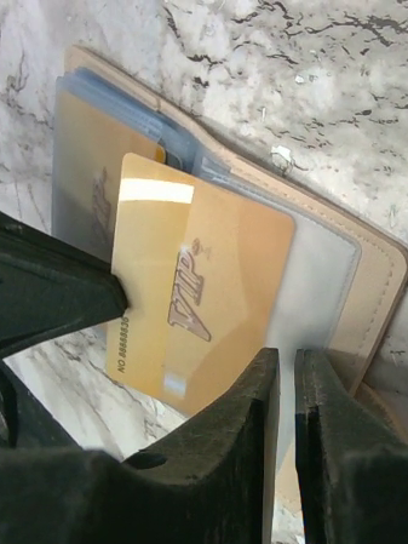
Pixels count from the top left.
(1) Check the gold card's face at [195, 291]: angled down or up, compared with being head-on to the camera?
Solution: down
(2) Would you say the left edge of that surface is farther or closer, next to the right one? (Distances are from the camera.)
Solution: farther
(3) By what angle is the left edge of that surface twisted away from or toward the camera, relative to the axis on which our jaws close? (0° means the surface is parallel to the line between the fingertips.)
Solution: away by 22 degrees
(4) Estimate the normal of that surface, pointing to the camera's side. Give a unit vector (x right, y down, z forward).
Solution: [-0.54, 0.31, -0.78]
